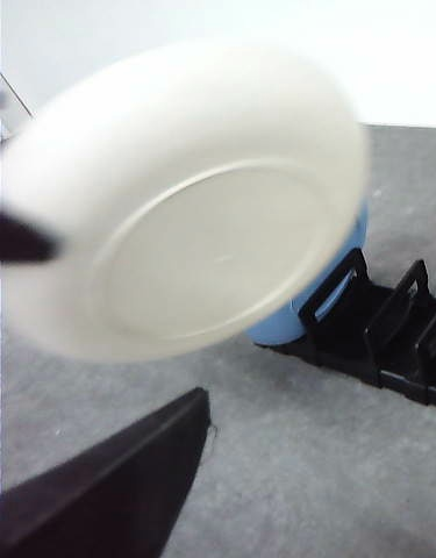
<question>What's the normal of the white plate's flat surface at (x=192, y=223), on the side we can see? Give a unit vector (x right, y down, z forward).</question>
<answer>[0.21, 0.47, -0.85]</answer>
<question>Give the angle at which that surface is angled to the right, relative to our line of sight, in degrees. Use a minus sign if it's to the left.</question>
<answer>11</answer>
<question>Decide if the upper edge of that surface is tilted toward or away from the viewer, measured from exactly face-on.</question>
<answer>toward</answer>
